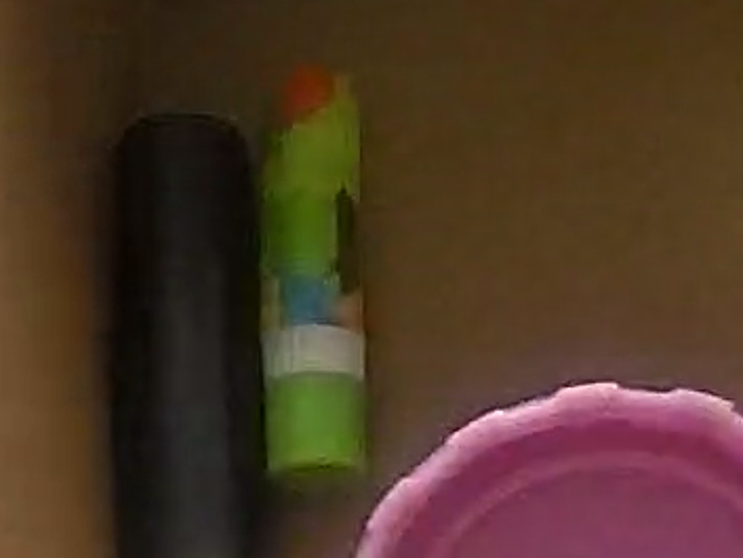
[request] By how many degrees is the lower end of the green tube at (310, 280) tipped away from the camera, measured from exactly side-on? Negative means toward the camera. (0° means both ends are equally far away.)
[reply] -25
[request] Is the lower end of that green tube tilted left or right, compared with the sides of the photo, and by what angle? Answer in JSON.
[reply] {"direction": "right", "degrees": 1}
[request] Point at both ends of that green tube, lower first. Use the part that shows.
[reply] (317, 485) and (308, 74)
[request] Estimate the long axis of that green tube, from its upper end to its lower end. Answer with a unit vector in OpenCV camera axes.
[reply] x=0.04, y=0.91, z=-0.42
